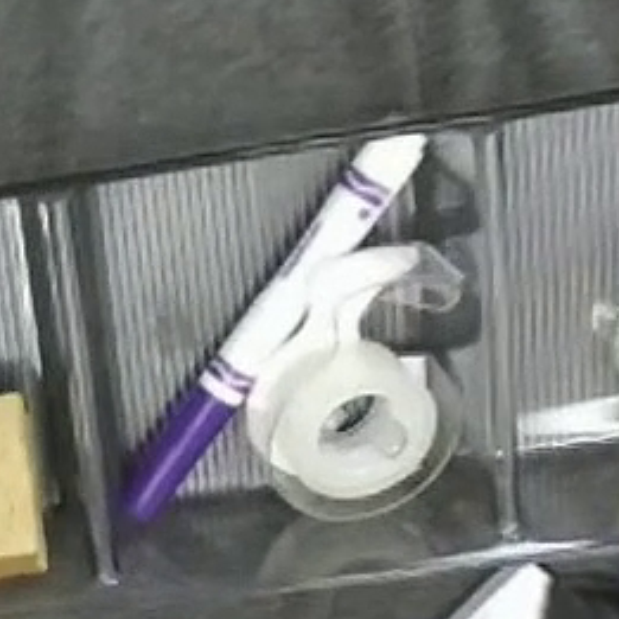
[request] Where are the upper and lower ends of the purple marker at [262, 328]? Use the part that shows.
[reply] [410, 126] and [122, 519]
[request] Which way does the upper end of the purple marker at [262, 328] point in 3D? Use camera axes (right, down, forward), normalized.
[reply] (0.57, -0.82, -0.09)
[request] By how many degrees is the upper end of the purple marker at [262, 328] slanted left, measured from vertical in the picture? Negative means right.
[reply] -36
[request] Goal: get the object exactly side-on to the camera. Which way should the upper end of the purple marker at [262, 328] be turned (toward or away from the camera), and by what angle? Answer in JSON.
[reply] {"turn": "away", "degrees": 7}
